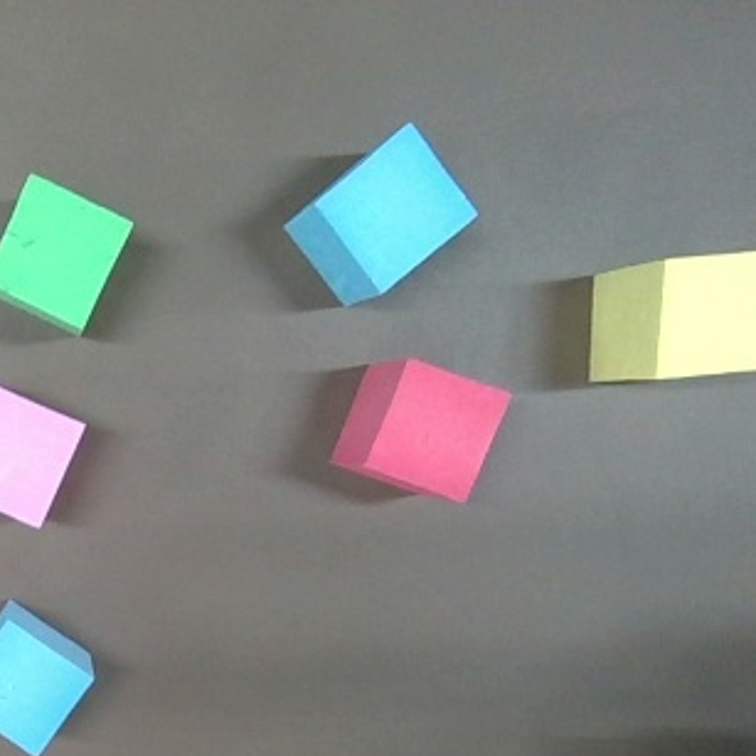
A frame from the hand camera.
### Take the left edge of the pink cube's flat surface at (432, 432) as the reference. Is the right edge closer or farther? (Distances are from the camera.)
farther

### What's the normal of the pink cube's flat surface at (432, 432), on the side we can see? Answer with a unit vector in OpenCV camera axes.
[0.34, -0.02, -0.94]

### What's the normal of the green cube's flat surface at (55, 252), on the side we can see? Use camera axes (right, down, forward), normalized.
[0.33, -0.02, -0.94]

